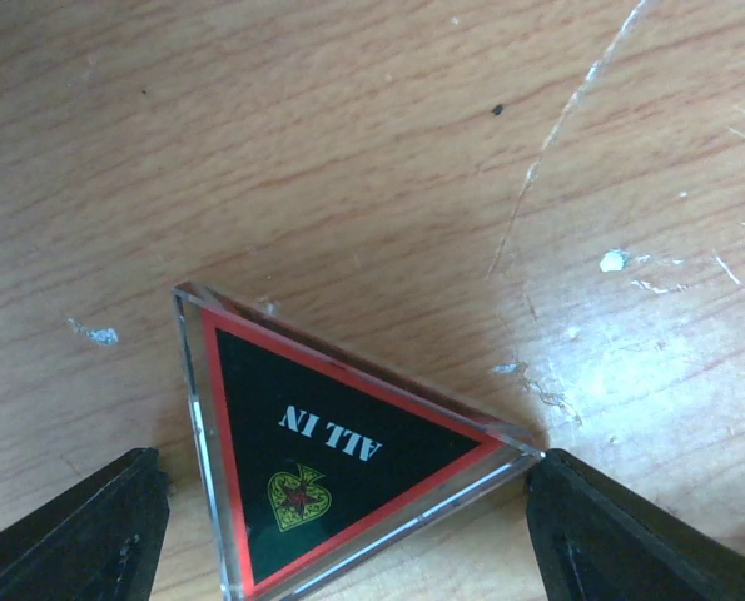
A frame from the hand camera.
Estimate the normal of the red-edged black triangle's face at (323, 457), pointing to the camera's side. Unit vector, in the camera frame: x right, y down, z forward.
[0.04, 0.18, -0.98]
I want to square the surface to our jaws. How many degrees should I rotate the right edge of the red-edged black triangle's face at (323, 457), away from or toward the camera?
Turn it away from the camera by 1 deg.
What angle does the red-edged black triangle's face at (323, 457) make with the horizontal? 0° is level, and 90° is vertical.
1 deg.
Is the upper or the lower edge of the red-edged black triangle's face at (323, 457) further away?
Lower.
